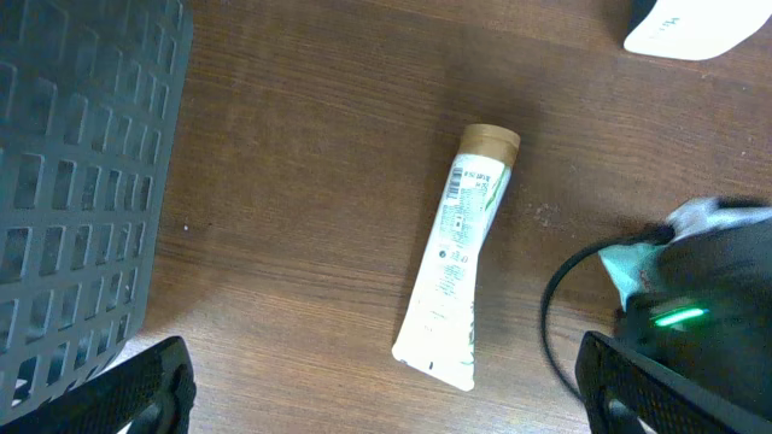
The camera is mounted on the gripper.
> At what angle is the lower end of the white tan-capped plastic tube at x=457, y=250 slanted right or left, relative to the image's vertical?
15° left
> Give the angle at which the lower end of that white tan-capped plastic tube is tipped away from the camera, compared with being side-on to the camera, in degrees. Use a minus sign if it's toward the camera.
7
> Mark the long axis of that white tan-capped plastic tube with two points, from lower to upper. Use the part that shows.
x=423, y=377 and x=490, y=125
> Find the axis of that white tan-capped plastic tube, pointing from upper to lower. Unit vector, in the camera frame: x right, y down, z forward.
[-0.24, 0.97, 0.07]
